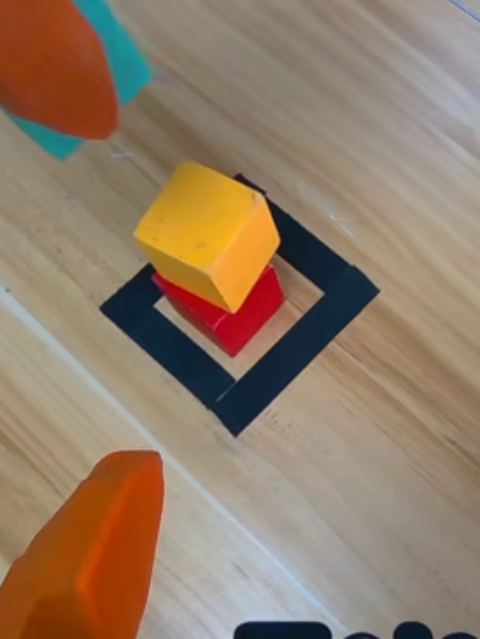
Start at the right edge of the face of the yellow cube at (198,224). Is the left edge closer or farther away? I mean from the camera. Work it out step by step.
Normal (right, down, forward): x=-0.22, y=-0.39, z=-0.89
Result: Farther away.
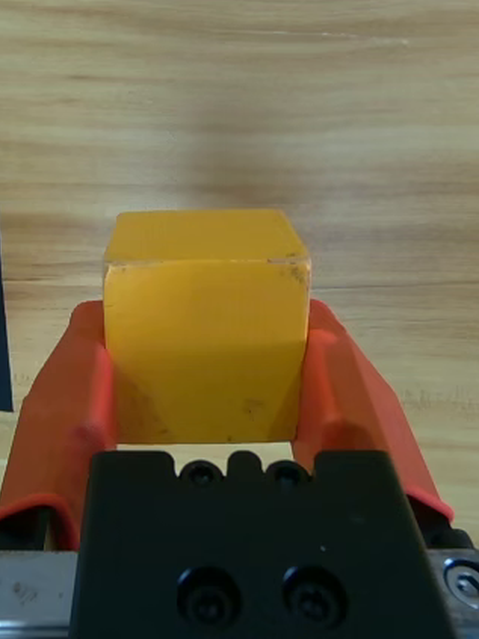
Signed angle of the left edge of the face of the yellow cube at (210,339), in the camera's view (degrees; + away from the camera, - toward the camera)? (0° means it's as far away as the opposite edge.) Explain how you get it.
Normal (right, down, forward): x=0.09, y=0.41, z=-0.91
Result: -3
